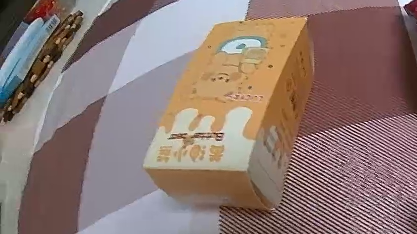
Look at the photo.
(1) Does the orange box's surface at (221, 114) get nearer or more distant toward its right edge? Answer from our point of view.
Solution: nearer
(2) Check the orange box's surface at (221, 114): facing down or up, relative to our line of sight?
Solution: up
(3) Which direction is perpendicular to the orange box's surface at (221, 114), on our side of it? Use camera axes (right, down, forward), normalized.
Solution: x=-0.39, y=-0.55, z=-0.74
